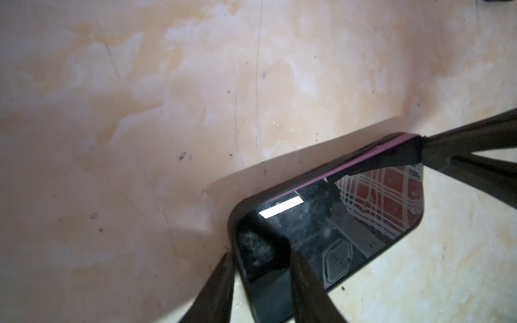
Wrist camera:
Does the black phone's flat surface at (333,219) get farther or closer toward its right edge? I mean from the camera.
Farther
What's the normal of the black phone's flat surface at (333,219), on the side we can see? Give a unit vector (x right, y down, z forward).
x=0.34, y=0.04, z=-0.94
